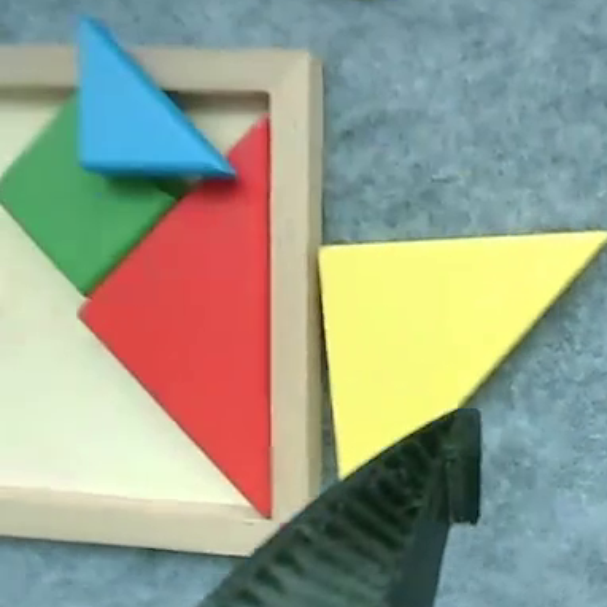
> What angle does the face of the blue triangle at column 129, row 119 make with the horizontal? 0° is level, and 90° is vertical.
7°
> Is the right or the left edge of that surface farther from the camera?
left
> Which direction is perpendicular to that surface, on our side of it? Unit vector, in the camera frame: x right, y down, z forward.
[-0.35, -0.01, -0.94]
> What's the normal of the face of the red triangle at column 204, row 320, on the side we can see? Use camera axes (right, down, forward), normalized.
[-0.38, 0.10, -0.92]
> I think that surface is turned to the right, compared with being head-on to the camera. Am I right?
no
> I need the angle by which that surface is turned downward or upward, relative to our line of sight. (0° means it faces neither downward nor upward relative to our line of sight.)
8° down
